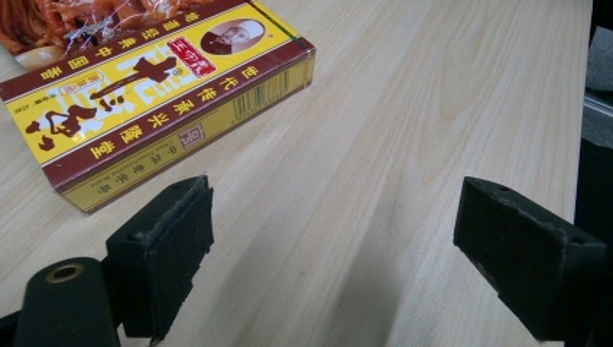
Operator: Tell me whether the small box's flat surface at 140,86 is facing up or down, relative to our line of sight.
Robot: Up
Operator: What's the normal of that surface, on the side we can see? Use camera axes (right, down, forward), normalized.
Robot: [0.09, -0.48, -0.87]
